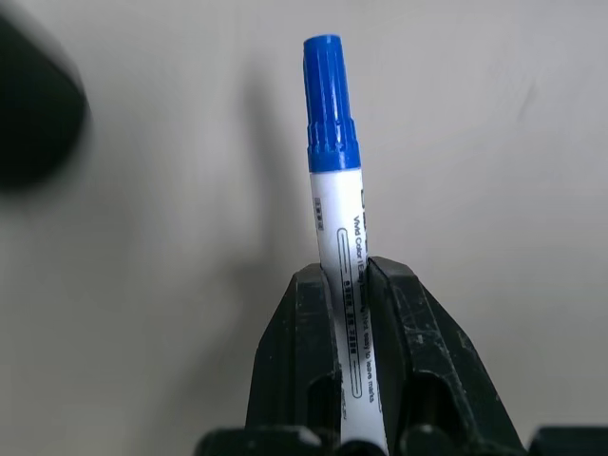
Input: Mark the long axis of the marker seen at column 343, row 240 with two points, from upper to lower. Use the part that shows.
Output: column 321, row 35 and column 365, row 453
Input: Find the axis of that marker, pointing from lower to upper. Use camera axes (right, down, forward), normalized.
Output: x=-0.12, y=-0.99, z=-0.12
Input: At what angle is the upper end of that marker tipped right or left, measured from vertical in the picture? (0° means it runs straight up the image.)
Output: Left by 6°.
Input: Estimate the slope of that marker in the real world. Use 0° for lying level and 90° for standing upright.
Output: 10°.
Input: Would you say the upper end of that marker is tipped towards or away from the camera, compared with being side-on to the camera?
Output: Towards the camera.
